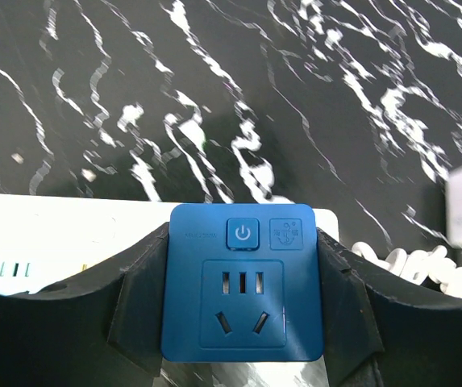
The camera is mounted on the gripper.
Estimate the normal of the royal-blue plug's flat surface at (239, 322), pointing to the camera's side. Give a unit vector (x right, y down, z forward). (-0.02, -0.37, -0.93)
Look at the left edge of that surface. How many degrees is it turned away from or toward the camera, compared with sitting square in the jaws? 1 degree toward
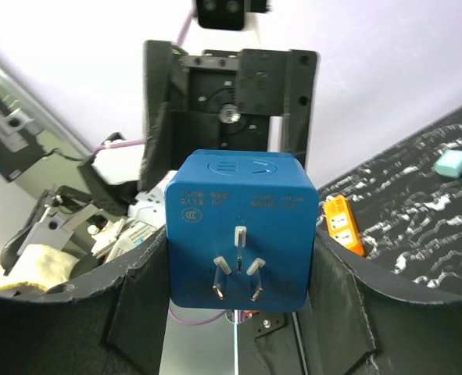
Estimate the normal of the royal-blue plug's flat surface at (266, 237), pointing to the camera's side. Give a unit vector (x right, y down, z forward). (-0.08, 0.24, -0.97)
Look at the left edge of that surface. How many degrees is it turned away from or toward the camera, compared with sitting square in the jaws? 2 degrees away
